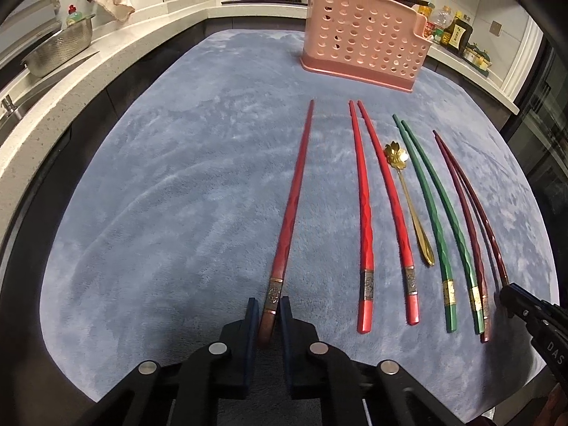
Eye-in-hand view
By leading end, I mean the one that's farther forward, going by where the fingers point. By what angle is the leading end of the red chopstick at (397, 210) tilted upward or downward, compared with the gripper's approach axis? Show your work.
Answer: Ends: upper (358, 101); lower (413, 324)
Axis, lower to upper (right, down, forward): x=0.01, y=-0.85, z=0.52
Fingers: x=-0.08, y=-0.13, z=0.99
Result: 51° up
